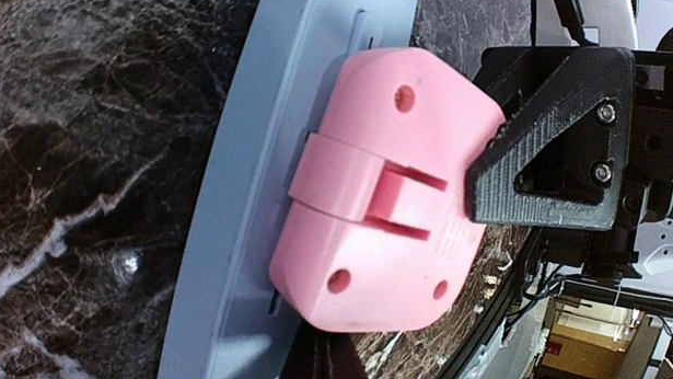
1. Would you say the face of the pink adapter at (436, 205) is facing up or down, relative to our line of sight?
down
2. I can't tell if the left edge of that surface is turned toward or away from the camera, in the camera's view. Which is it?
toward the camera
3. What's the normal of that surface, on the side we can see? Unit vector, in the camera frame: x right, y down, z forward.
x=0.49, y=0.21, z=-0.84
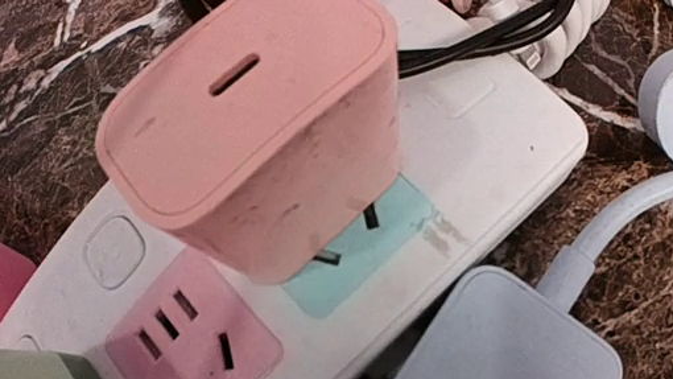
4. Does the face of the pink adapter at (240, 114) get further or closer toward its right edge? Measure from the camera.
closer
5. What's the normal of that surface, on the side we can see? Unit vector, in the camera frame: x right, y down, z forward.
x=-0.14, y=-0.34, z=-0.93
